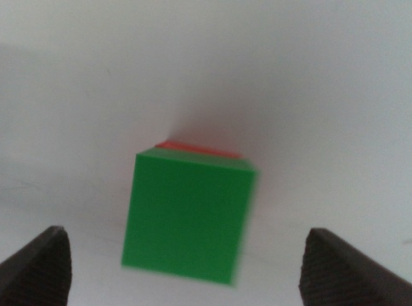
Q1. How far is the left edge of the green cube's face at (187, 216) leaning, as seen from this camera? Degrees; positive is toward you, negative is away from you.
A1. -3

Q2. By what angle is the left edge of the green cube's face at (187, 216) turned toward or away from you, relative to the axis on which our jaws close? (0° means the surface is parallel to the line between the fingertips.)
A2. 7 degrees away.

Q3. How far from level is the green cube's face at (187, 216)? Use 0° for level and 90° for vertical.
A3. 3 degrees.

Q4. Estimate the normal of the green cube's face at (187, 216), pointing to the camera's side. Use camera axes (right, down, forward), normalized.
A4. x=-0.01, y=0.02, z=-1.00

